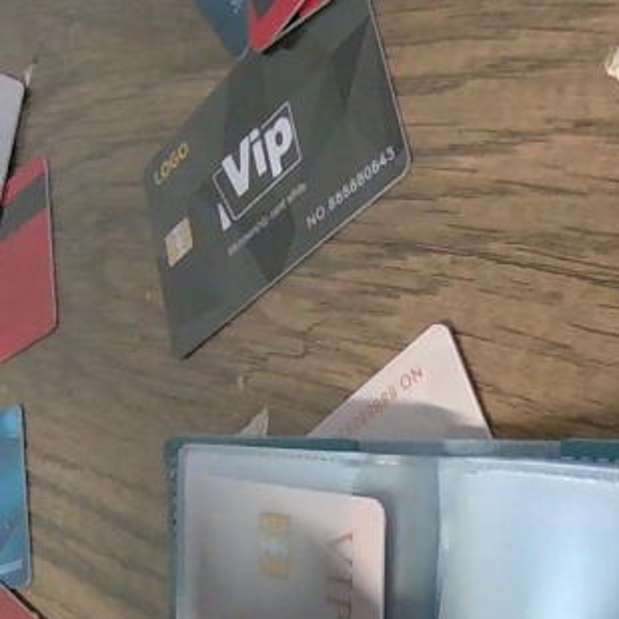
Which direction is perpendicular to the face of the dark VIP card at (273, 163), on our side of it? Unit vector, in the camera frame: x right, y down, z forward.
[-0.81, -0.17, -0.56]
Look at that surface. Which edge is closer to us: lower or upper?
lower
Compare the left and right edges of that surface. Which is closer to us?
right
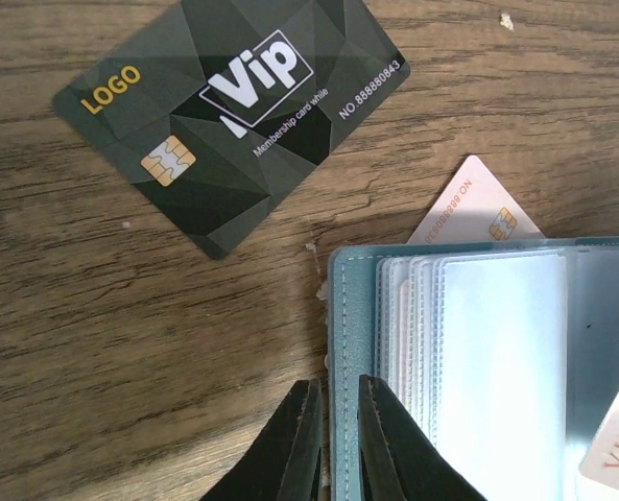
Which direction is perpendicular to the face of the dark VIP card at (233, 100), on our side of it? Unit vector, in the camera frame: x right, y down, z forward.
[0.32, 0.01, -0.95]
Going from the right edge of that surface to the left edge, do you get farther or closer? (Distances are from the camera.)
closer
